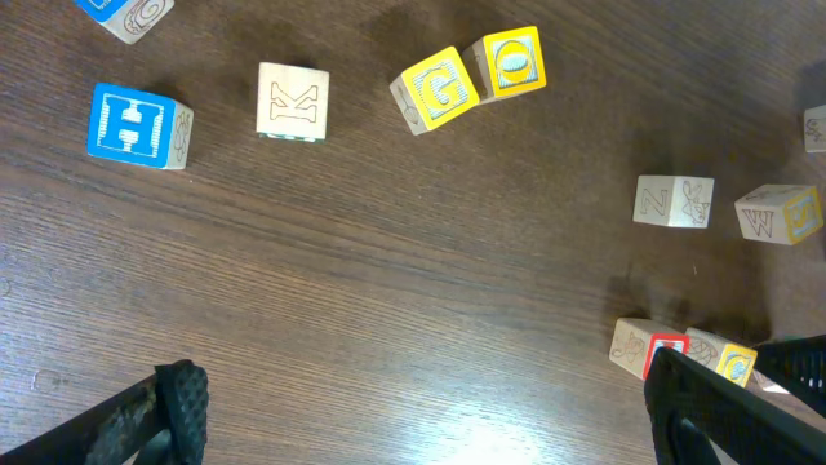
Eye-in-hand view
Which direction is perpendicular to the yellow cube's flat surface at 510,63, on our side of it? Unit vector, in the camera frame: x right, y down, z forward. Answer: x=0.23, y=0.14, z=-0.96
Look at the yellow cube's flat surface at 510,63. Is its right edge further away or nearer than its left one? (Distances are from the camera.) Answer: further away
